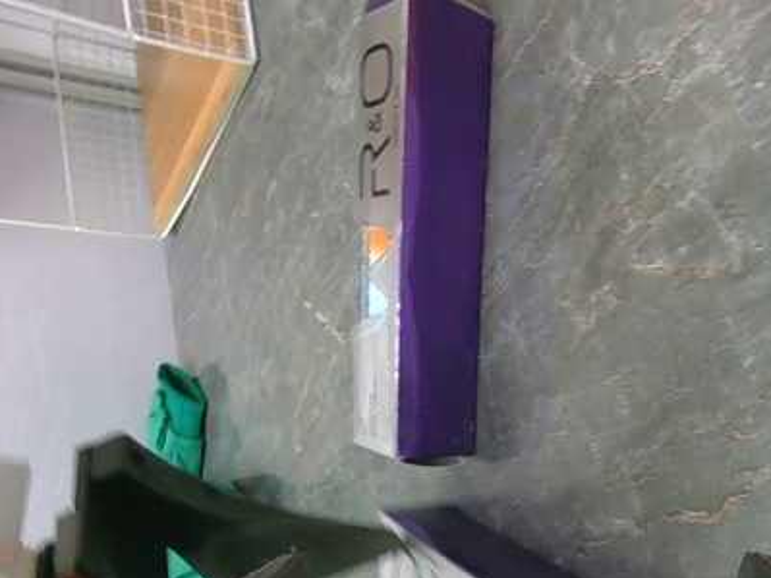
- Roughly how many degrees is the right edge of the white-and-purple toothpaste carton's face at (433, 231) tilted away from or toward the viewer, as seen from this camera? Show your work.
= Normal (right, down, forward): (0.41, 0.01, -0.91)
Result: 28 degrees away
